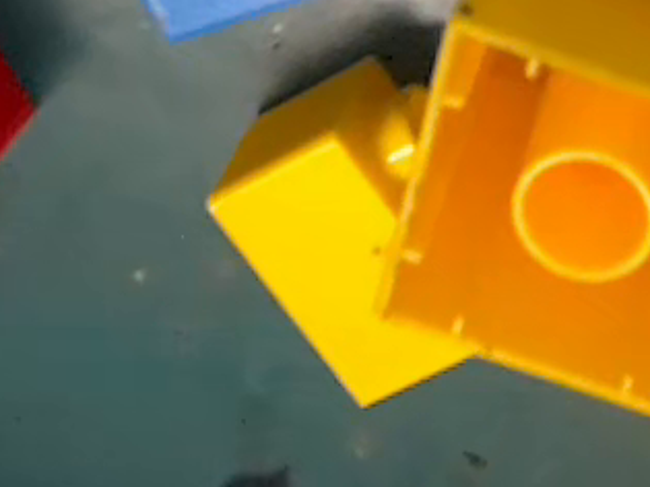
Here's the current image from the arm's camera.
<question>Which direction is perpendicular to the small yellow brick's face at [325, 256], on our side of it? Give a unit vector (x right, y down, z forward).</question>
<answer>(-0.29, 0.60, -0.75)</answer>
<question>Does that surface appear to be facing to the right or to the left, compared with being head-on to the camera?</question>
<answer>Left</answer>
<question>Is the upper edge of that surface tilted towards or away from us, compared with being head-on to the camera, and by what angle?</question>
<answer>Towards by 39 degrees</answer>
